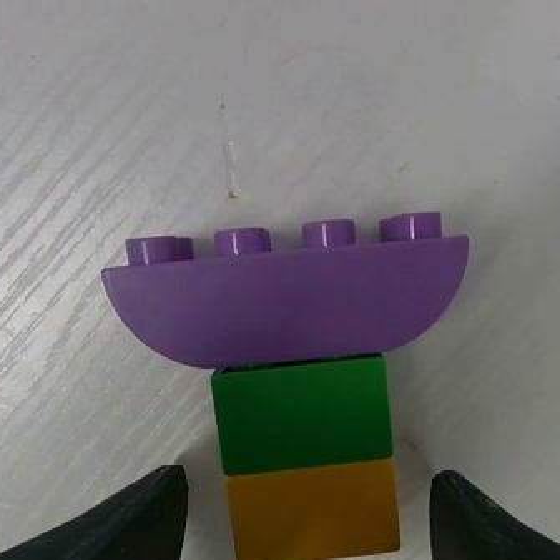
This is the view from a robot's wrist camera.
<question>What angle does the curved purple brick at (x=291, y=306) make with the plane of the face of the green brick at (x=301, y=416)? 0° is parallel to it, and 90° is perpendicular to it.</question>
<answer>2 degrees.</answer>
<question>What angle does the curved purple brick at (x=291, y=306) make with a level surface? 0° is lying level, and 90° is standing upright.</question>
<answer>0 degrees.</answer>
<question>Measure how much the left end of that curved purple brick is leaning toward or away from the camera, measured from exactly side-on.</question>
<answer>0 degrees.</answer>
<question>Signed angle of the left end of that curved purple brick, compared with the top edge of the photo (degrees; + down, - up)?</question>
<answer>6</answer>
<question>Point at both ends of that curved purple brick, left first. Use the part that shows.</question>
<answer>(x=109, y=325) and (x=470, y=288)</answer>
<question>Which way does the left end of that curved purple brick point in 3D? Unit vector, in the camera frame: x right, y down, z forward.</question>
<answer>(-0.99, 0.10, 0.02)</answer>
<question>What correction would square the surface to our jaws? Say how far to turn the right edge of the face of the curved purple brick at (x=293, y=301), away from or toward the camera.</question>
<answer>Turn it 4 degrees toward the camera.</answer>
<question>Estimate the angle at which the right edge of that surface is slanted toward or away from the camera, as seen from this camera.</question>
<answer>1 degree away.</answer>
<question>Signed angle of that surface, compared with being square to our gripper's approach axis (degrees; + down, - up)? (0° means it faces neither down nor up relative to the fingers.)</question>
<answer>-30</answer>
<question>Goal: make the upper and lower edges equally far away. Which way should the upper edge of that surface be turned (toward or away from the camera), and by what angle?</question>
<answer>Turn it 11 degrees away from the camera.</answer>
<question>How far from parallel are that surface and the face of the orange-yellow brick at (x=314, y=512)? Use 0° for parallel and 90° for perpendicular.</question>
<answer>3 degrees.</answer>
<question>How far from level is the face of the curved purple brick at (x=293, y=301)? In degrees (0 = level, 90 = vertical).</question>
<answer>7 degrees.</answer>
